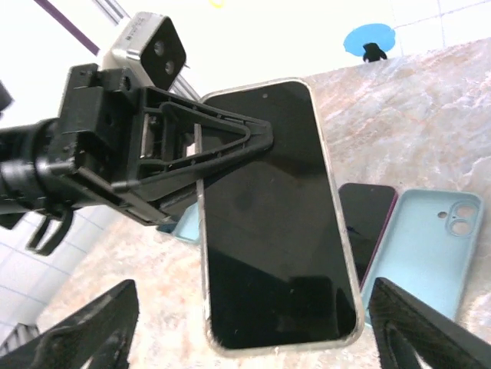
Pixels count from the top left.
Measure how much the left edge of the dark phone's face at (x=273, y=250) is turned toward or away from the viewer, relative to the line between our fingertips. away by 6°
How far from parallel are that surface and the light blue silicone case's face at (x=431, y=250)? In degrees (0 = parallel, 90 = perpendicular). 36°
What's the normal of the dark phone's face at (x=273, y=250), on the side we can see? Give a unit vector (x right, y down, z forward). x=-0.14, y=-0.34, z=-0.93
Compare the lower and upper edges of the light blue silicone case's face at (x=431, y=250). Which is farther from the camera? upper
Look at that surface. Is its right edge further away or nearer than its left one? nearer
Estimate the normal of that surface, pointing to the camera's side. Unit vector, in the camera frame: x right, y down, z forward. x=-0.57, y=-0.59, z=-0.57
